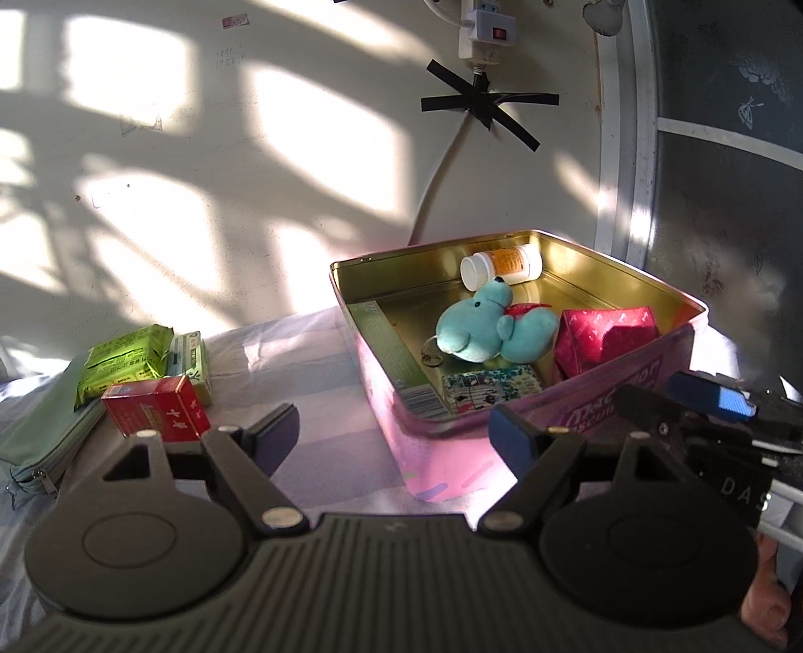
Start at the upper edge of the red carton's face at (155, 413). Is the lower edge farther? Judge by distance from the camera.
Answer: yes
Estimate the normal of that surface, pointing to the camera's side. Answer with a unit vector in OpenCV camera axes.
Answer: (0.16, 0.46, -0.87)
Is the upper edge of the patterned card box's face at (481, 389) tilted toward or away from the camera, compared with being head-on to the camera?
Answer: away
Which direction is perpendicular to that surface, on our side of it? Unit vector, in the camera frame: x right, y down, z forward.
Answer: (-0.06, -0.85, -0.53)
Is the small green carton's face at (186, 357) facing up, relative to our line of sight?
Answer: yes
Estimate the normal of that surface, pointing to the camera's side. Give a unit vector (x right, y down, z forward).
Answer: (-0.05, -0.88, -0.47)
